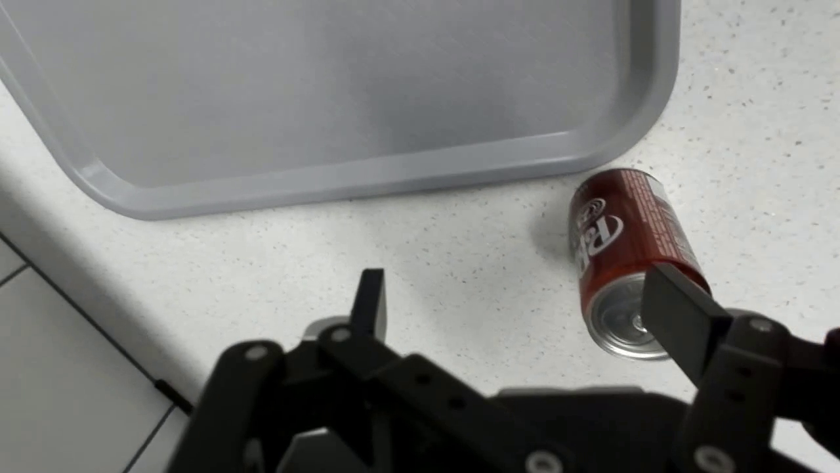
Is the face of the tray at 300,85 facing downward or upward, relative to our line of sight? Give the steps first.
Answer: Normal (right, down, forward): [-0.20, 0.55, -0.81]
Result: down
